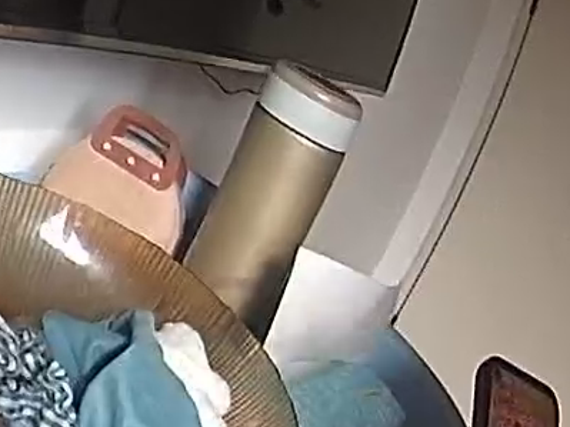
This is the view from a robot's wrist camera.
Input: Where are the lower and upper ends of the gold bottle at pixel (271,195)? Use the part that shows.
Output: (215,311) and (319,75)
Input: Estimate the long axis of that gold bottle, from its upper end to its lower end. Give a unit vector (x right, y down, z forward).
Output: [-0.45, 0.86, 0.24]
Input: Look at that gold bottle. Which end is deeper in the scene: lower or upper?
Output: the lower end
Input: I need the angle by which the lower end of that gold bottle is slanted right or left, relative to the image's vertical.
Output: 24° left
